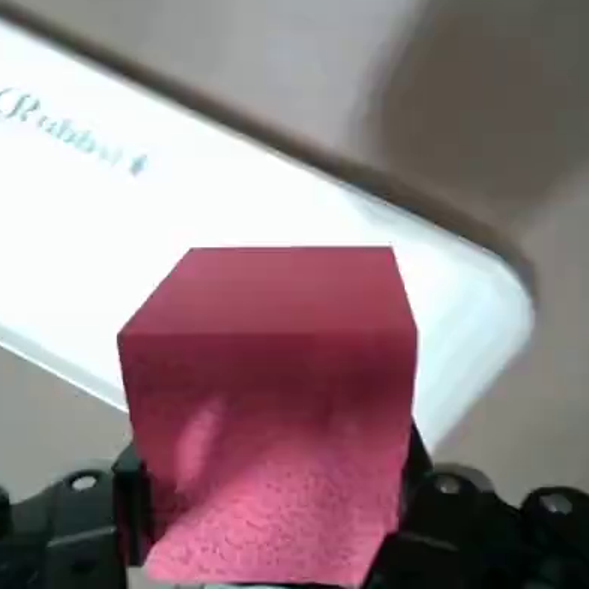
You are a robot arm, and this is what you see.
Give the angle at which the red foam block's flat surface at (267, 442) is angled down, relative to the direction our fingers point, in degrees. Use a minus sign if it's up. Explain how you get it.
Normal (right, down, forward): (-0.05, 0.44, -0.90)
Fingers: (0.06, -0.22, 0.97)
Result: 13
